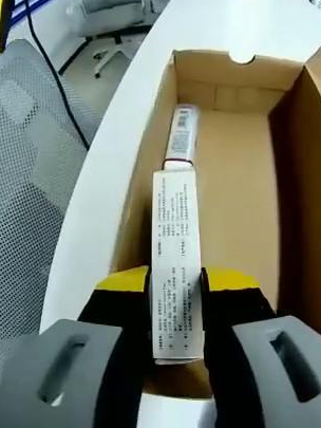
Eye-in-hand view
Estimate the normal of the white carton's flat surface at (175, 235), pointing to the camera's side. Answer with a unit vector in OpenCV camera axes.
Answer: [-0.09, -0.35, -0.93]
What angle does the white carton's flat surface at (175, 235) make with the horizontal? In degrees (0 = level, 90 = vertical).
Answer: 3°.
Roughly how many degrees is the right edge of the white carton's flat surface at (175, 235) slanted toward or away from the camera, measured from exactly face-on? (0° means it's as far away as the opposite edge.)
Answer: Toward by 2°.
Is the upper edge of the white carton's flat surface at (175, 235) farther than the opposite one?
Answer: Yep.
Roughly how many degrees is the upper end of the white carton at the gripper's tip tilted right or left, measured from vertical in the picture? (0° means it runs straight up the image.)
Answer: Left by 1°.
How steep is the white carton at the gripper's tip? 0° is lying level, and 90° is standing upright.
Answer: 2°.
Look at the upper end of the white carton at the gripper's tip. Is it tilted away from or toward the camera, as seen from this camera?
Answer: Away.
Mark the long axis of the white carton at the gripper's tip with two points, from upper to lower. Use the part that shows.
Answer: (174, 169) and (179, 364)
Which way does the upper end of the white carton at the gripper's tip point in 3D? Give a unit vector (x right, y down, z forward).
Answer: [0.01, -0.93, 0.38]
